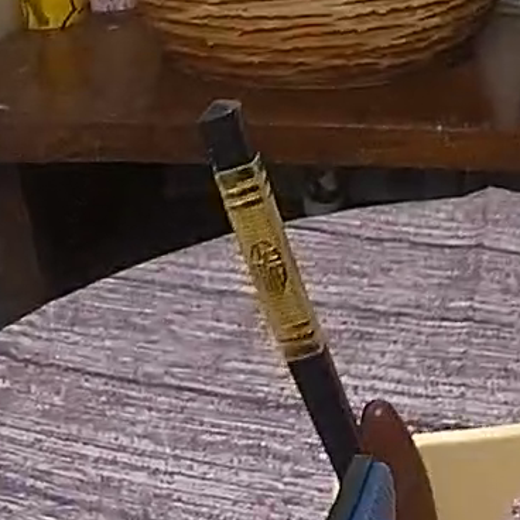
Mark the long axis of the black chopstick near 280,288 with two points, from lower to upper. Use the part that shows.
354,471 and 215,102
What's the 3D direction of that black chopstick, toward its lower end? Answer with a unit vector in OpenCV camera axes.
(0.34, 0.89, 0.31)
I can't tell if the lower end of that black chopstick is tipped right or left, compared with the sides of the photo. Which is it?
Right
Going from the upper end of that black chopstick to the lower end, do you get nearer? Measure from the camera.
No
